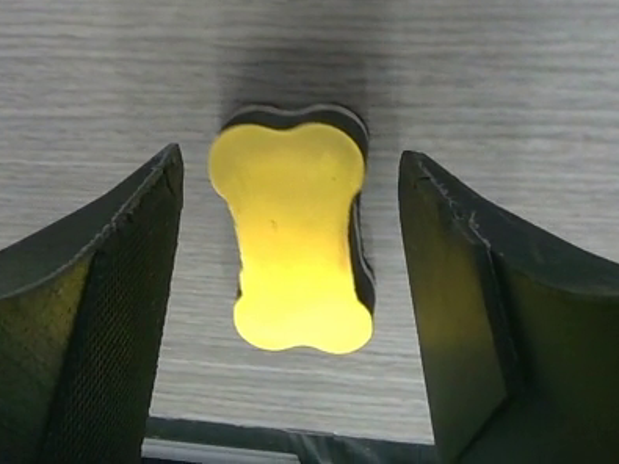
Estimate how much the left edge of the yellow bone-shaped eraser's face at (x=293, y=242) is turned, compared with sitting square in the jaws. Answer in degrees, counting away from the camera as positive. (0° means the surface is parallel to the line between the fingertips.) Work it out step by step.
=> Normal (right, down, forward): [-0.12, 0.56, -0.82]
Line between the fingertips: [1.00, 0.00, 0.01]
Result: 7
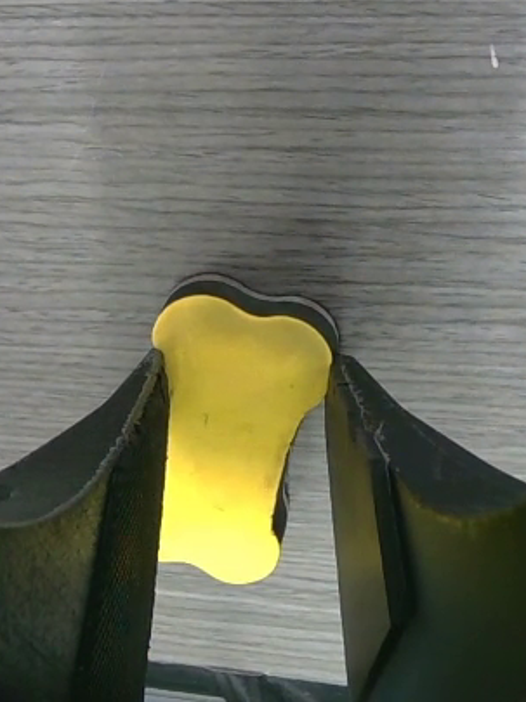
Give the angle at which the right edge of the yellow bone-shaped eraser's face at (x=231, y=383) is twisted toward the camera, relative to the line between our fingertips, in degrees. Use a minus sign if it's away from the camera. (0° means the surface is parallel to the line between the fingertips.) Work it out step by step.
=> Normal (right, down, forward): [-0.11, 0.32, -0.94]
Line between the fingertips: [1.00, 0.00, 0.00]
Result: 7
